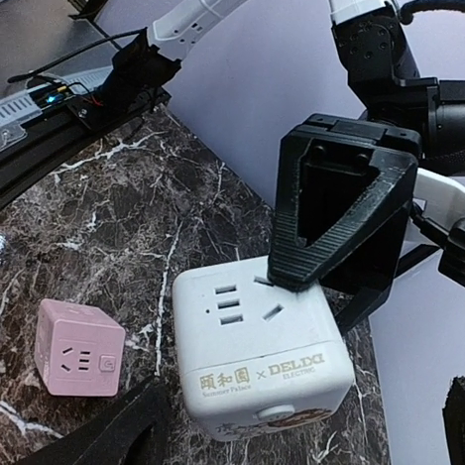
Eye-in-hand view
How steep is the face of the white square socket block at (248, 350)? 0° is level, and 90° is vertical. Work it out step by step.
Normal (right, down, forward): (-0.14, -0.67, -0.73)
Up: (0.66, -0.55, -0.52)
Result: 49°
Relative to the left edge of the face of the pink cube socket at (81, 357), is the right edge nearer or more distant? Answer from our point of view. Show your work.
Normal (right, down, forward): (0.65, 0.07, -0.76)
Result: more distant
